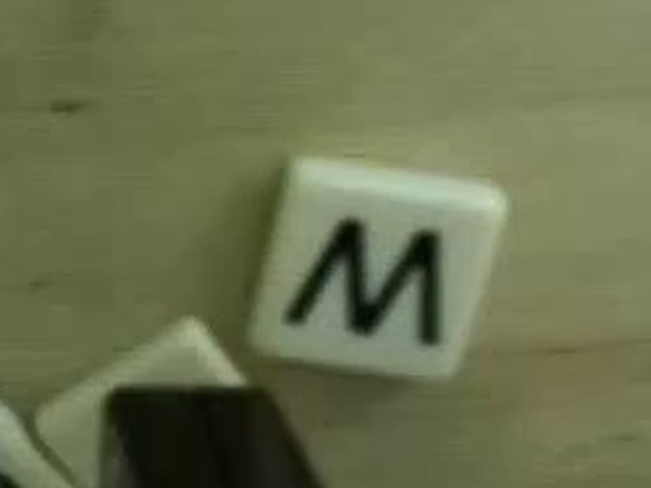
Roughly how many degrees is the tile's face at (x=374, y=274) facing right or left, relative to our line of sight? Right by 8°.
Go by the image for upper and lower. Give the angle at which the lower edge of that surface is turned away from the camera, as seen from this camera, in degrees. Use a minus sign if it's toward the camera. 23
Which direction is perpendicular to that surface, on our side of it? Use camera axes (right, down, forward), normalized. (0.10, 0.37, -0.92)
